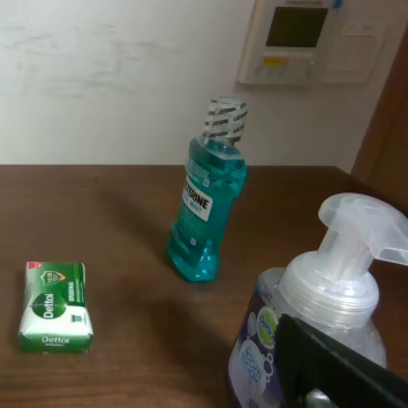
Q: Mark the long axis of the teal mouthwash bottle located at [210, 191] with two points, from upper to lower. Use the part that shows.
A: [231, 98] and [189, 280]
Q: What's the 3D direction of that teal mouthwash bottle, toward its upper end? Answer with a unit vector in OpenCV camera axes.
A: x=0.19, y=-0.90, z=-0.39
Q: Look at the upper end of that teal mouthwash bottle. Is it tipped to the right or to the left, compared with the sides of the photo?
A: To the right
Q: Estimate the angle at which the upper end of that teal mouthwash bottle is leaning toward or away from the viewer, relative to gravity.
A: 2 degrees away from the viewer
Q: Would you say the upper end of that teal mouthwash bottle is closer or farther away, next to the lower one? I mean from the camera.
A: Closer
